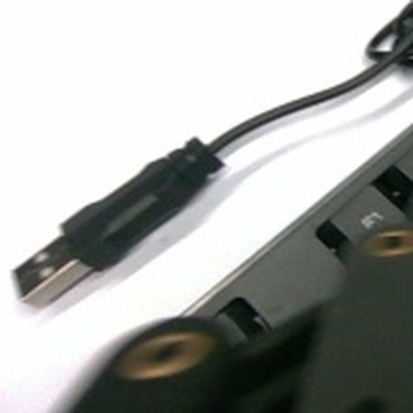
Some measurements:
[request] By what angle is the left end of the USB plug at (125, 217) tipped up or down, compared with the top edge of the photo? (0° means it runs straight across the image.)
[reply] down by 38°
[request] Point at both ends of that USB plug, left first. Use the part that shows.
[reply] (20, 298) and (210, 150)
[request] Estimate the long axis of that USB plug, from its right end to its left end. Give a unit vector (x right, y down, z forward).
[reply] (-0.73, 0.69, 0.02)
